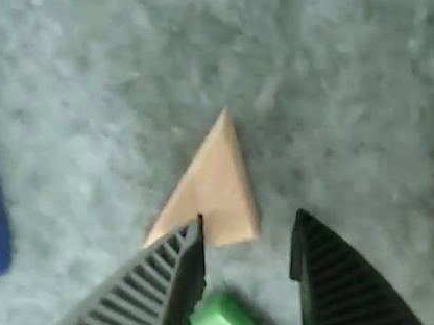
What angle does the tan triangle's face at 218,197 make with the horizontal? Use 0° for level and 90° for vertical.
5 deg
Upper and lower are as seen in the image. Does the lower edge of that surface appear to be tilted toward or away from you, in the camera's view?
away
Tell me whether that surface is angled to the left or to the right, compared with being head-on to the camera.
left
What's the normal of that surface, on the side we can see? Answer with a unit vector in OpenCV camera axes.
x=-0.25, y=0.24, z=-0.94
